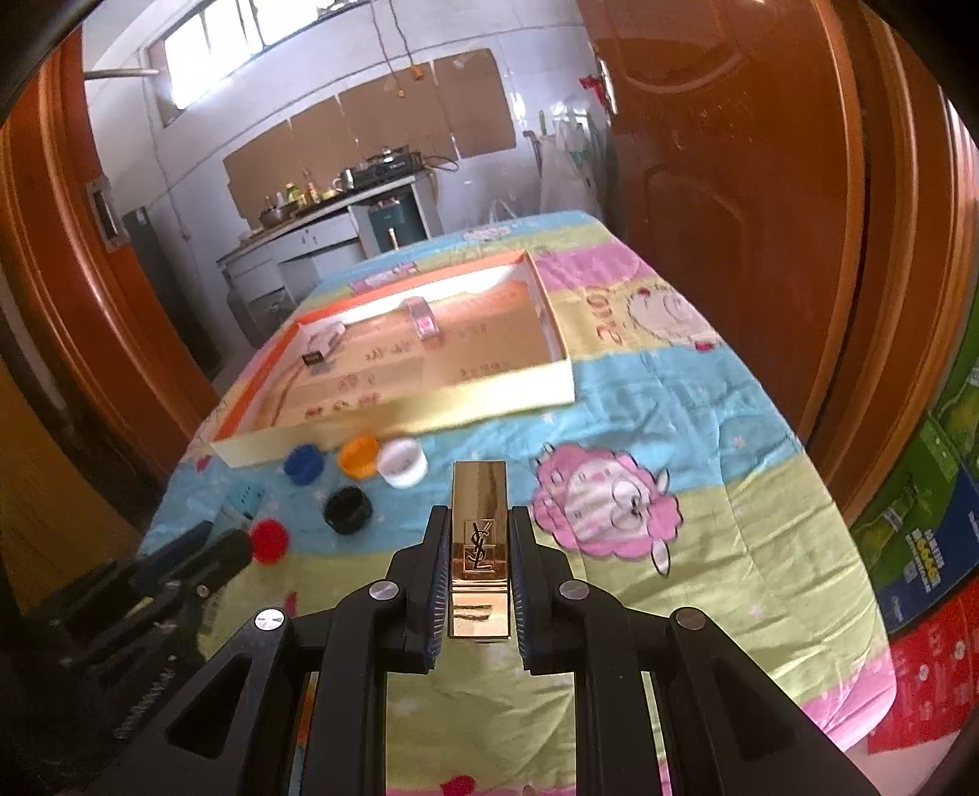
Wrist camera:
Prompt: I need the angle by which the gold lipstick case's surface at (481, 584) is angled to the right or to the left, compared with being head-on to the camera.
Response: 6 degrees left

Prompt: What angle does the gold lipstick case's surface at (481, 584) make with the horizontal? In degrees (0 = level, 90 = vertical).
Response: 18 degrees

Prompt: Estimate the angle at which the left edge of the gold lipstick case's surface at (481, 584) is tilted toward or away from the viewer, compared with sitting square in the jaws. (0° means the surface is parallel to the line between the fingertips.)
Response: 6 degrees away

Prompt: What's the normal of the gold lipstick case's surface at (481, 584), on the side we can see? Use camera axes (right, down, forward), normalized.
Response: [-0.09, -0.56, -0.82]

